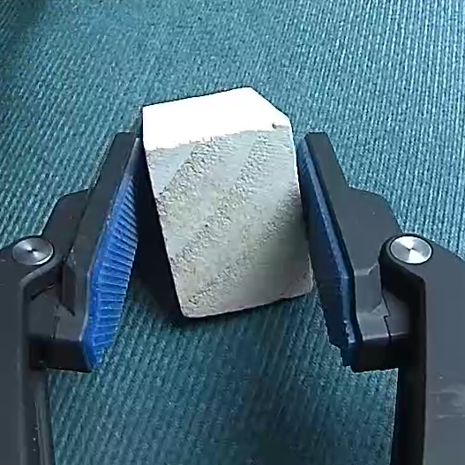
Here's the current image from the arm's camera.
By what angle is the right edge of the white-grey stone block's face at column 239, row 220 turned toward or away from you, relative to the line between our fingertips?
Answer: 7 deg away
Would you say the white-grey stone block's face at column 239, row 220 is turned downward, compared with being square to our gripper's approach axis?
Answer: no
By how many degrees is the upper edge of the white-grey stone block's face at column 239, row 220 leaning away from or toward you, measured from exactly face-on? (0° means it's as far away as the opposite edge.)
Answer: 17 deg toward
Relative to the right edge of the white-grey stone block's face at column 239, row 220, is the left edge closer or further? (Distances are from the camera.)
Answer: closer
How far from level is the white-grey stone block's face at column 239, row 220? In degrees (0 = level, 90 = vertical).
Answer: 37 deg
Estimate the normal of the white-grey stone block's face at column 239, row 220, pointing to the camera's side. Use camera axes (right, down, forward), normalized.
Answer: (0.14, 0.30, -0.94)
